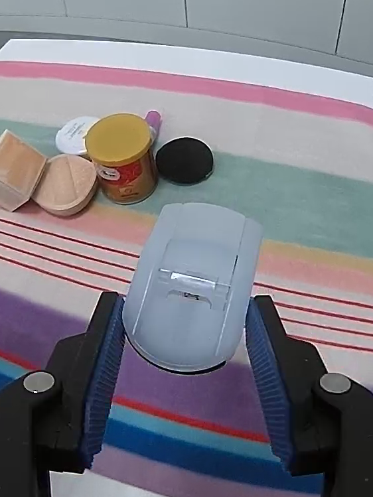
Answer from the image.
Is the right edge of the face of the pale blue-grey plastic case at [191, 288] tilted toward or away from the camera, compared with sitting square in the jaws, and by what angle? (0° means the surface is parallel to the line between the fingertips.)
Away from the camera by 3 degrees
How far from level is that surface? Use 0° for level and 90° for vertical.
8 degrees
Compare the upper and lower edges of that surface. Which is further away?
The upper edge
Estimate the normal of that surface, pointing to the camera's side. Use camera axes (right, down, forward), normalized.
x=0.07, y=-0.44, z=-0.90
